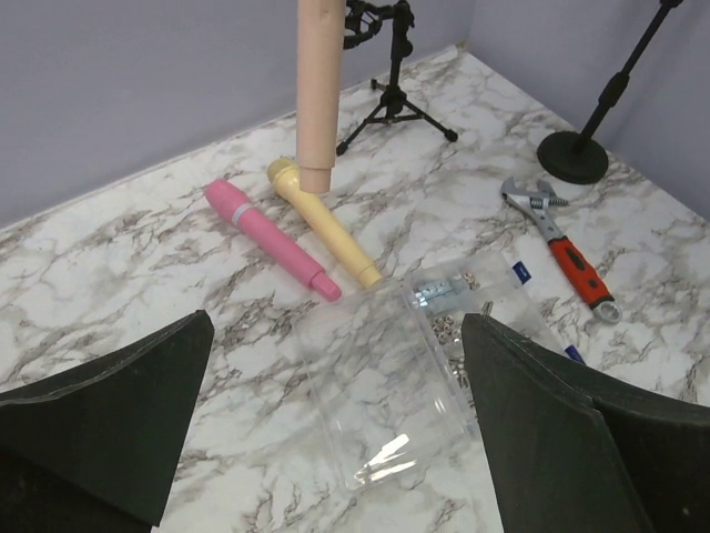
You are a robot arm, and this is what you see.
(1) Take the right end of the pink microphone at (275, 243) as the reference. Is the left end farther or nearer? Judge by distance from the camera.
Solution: Farther
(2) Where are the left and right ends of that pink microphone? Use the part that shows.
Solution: (209, 185) and (338, 297)
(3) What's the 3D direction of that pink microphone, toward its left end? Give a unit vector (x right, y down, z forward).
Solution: (-0.74, -0.61, 0.28)
